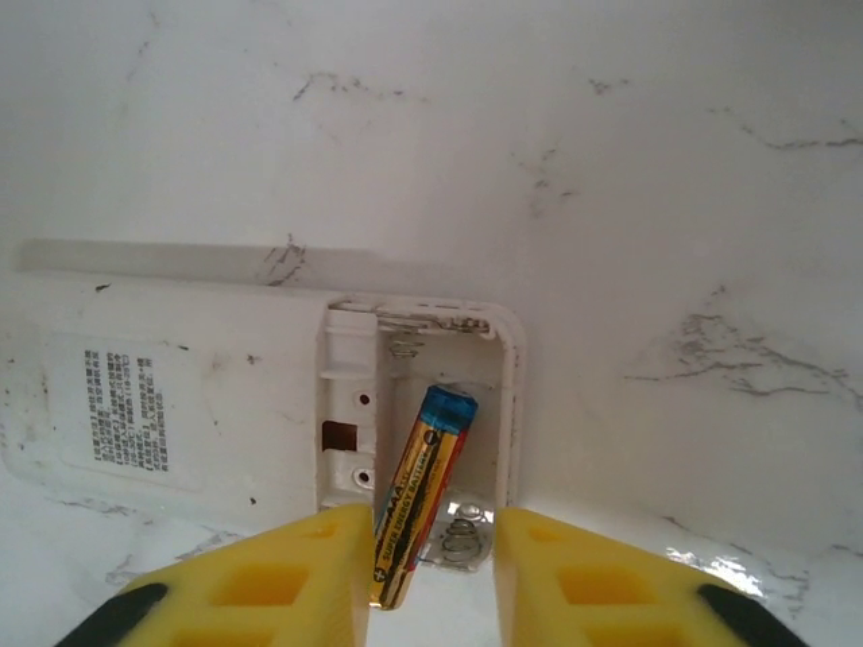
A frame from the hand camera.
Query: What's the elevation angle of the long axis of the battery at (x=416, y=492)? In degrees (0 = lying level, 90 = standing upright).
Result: 7 degrees
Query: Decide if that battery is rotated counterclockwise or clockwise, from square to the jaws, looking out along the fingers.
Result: clockwise
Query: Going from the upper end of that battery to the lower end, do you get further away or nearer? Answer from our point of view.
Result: further away
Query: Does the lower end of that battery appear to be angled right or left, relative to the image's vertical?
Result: left
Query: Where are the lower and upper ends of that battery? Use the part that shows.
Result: (x=379, y=607) and (x=450, y=388)
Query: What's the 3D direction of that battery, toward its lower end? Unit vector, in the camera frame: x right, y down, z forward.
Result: (-0.30, 0.95, 0.10)
